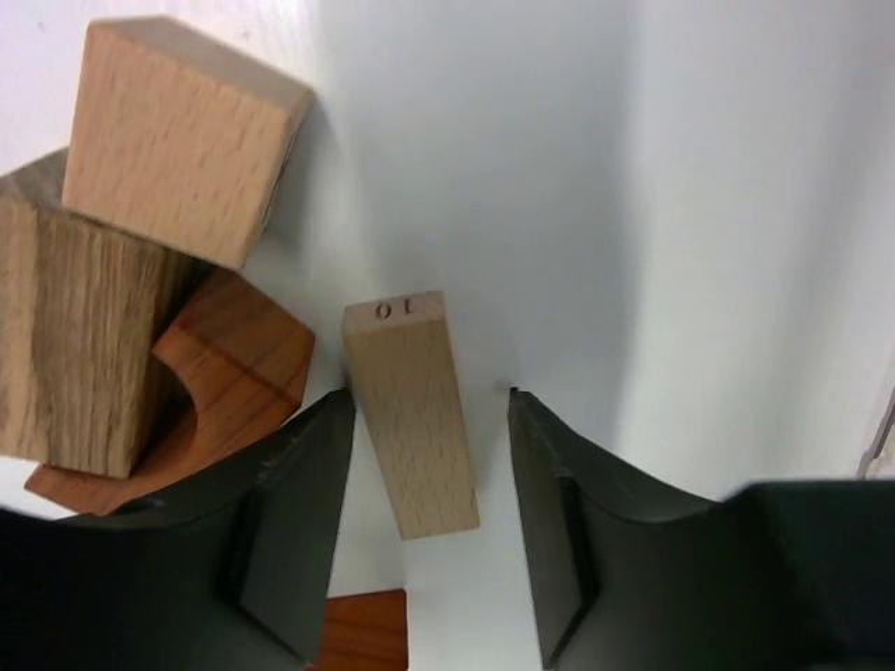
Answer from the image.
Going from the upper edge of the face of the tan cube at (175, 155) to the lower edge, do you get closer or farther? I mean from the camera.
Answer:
Farther
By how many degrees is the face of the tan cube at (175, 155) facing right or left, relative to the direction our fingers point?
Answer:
7° right
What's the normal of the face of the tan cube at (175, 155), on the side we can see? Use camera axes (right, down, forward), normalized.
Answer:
(0.11, 0.46, -0.88)
